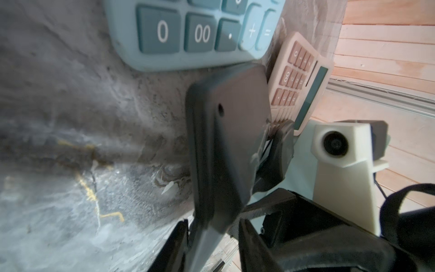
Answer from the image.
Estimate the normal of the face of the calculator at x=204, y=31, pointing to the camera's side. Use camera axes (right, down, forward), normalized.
[0.69, 0.52, -0.50]

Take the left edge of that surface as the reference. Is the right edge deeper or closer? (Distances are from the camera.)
Deeper.

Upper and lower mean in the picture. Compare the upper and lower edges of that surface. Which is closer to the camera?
Upper.

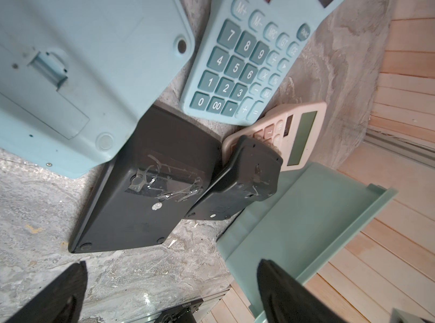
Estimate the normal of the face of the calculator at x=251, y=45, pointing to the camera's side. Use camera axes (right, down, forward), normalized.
[0.58, 0.63, -0.52]

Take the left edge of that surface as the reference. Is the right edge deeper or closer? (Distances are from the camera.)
Deeper.

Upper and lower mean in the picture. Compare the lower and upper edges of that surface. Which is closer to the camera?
Upper.

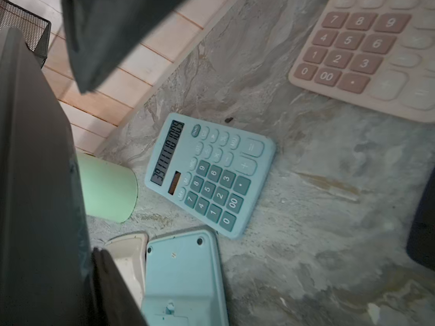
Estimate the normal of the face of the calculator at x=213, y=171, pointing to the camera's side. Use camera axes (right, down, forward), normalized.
[-0.49, -0.20, -0.85]

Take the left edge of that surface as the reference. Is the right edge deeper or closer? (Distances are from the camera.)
Closer.

